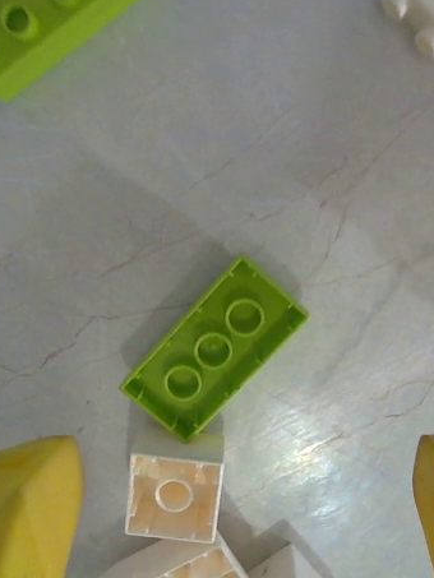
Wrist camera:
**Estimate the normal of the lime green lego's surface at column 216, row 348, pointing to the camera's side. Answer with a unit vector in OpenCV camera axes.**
[-0.04, 0.24, -0.97]

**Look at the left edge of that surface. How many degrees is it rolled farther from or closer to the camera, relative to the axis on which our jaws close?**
1° closer to the camera

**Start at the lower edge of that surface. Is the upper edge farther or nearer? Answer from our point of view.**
Nearer

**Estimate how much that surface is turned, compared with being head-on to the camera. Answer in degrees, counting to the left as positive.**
2

